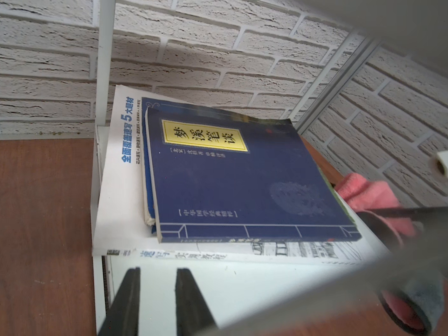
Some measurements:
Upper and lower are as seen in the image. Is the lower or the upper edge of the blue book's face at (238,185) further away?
Upper.
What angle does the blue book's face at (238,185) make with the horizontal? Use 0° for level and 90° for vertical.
4°.
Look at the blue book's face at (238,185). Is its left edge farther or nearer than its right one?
Nearer.
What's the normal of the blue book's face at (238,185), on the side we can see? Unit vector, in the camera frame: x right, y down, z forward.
x=0.44, y=-0.60, z=-0.67
